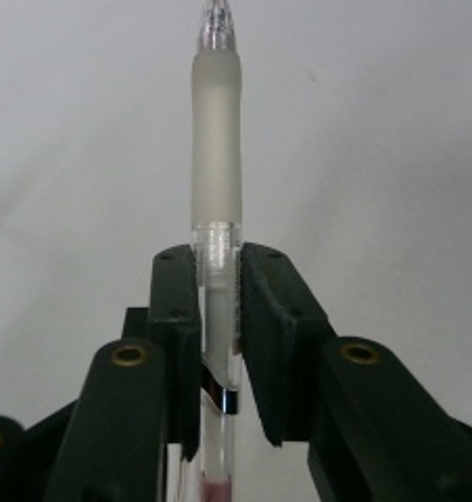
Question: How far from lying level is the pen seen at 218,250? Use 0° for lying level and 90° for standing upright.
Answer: 25 deg

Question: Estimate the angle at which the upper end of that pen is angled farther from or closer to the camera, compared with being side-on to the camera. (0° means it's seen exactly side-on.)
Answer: farther by 3 deg

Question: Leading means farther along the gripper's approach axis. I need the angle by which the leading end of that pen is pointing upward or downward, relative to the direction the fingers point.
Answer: up by 69 deg

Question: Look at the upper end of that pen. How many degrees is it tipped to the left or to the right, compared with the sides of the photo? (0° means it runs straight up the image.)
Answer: 0 deg

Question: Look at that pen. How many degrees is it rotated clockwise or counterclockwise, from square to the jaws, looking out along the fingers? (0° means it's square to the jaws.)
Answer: CCW by 1 deg

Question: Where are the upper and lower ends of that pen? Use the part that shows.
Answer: 216,0 and 220,501

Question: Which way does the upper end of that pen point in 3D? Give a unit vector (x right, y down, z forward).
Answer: x=-0.01, y=-1.00, z=0.04

